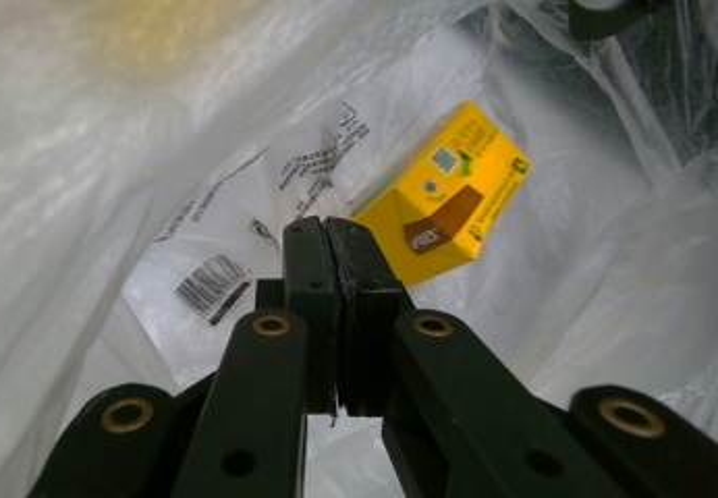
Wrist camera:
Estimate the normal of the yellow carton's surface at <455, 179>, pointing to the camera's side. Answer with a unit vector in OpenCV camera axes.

x=0.44, y=-0.33, z=-0.84

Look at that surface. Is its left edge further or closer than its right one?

Closer

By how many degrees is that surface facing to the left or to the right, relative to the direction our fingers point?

To the right by 20 degrees

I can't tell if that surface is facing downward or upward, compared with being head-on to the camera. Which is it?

Upward

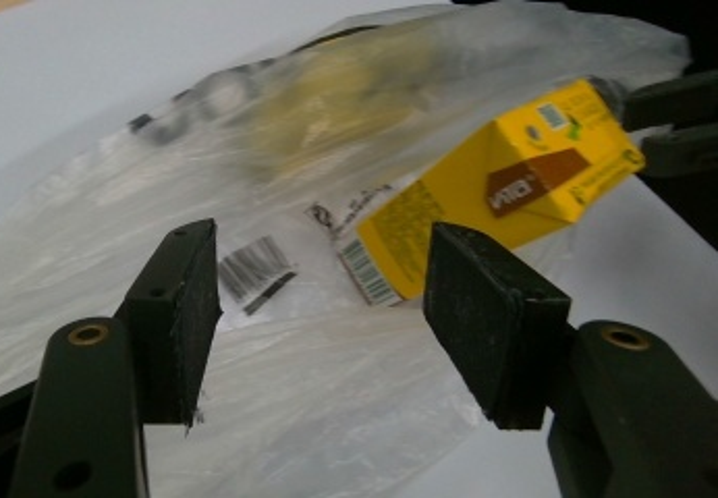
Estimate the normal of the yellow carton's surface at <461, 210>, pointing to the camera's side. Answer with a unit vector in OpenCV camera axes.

x=-0.62, y=0.44, z=-0.65

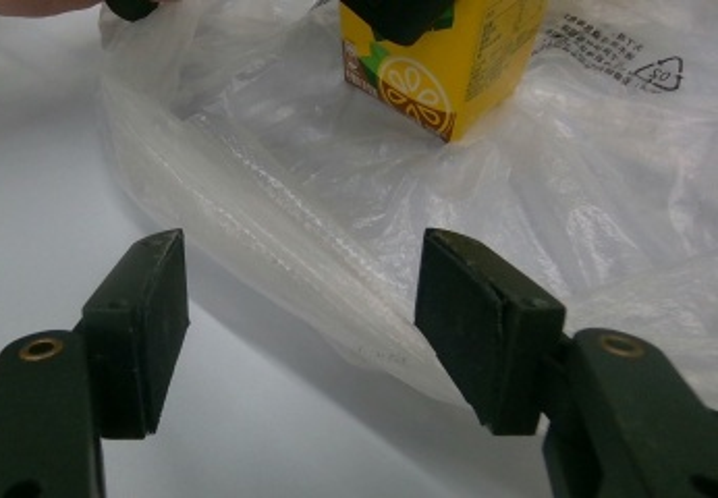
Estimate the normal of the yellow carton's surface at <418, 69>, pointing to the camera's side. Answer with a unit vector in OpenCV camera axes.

x=-0.73, y=0.62, z=-0.30

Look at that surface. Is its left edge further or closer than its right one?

Further

